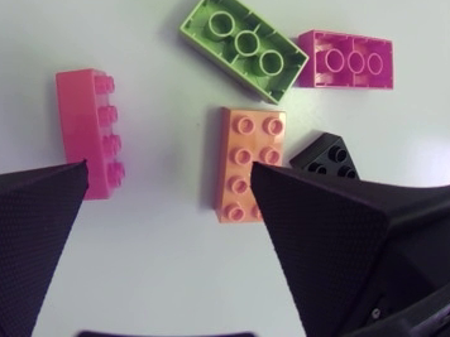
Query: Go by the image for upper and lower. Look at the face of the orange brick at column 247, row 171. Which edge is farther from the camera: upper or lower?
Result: lower
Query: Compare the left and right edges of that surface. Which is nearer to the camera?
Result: left
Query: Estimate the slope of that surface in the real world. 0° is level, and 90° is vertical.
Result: 2 deg
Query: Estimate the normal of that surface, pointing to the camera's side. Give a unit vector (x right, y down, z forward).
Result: (0.17, 0.26, -0.95)
